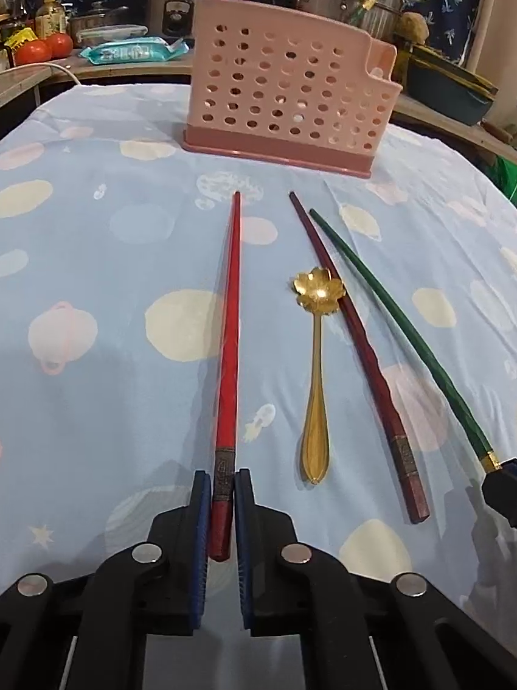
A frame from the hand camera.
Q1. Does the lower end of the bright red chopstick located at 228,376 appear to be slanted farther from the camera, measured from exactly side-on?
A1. no

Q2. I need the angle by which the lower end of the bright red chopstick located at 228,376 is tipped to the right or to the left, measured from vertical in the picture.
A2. 3 deg left

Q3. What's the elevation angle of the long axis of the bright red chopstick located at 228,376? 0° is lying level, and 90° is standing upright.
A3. 4 deg

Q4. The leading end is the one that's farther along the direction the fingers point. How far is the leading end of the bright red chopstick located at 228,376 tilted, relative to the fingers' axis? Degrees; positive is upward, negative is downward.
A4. 39

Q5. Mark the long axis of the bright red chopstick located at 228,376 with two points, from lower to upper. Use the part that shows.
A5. 219,561 and 237,191

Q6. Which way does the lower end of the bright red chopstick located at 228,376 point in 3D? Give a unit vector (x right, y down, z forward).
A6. x=0.01, y=0.75, z=-0.66

